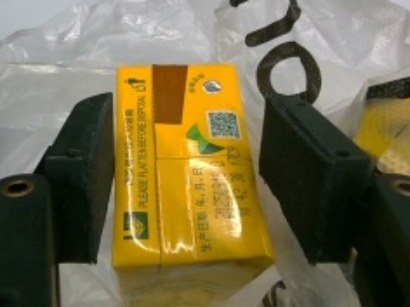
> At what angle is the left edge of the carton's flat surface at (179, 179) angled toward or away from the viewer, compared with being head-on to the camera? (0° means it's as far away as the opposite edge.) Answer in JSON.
{"direction": "toward", "degrees": 3}
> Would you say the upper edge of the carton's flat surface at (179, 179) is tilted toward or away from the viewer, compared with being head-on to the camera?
away
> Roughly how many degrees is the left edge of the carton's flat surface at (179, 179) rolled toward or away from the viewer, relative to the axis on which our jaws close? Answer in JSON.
{"direction": "away", "degrees": 1}
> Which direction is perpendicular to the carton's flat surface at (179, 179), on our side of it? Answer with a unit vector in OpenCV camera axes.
x=0.10, y=-0.44, z=-0.89
